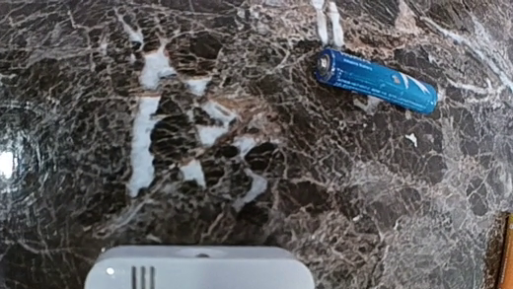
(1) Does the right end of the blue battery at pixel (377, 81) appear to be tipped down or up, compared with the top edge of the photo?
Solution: down
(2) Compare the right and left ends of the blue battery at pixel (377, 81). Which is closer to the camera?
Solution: left
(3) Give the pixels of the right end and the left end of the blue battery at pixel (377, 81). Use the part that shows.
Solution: (436, 103) and (317, 63)
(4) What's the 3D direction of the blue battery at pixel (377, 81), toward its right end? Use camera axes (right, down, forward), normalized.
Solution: (0.95, 0.11, 0.30)
